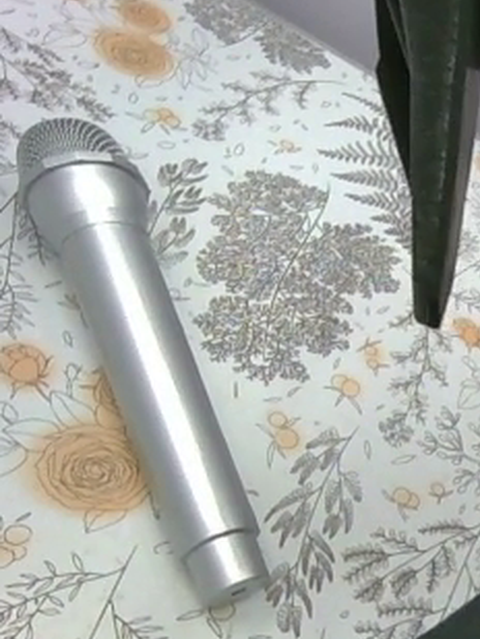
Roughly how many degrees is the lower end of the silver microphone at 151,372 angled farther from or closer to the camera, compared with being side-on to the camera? Closer by 31°.
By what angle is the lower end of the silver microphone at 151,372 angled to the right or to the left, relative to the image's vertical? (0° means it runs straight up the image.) Right by 21°.
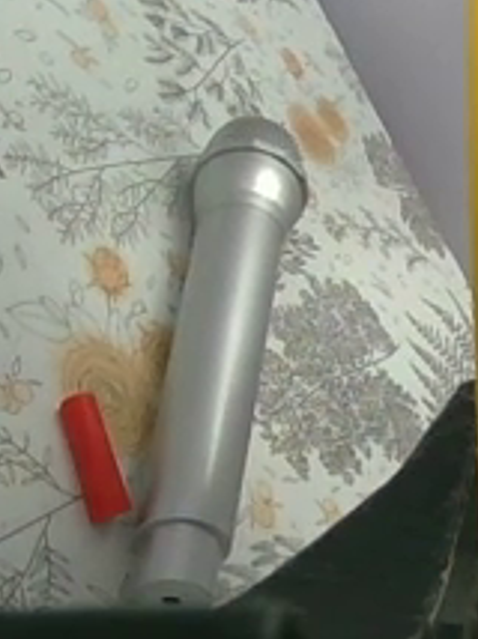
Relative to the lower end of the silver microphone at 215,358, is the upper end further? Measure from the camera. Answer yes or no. Yes.
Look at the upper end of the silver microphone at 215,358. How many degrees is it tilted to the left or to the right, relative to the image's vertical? Right by 11°.
